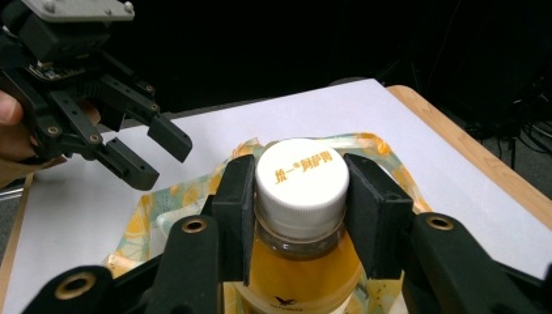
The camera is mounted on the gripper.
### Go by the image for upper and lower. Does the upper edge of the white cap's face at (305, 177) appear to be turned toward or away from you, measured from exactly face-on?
away

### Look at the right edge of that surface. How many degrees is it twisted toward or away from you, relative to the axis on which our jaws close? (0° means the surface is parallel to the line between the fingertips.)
toward by 1 degree

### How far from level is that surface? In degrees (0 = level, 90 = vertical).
4 degrees

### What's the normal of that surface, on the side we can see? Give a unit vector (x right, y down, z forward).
x=-0.01, y=-0.71, z=-0.70

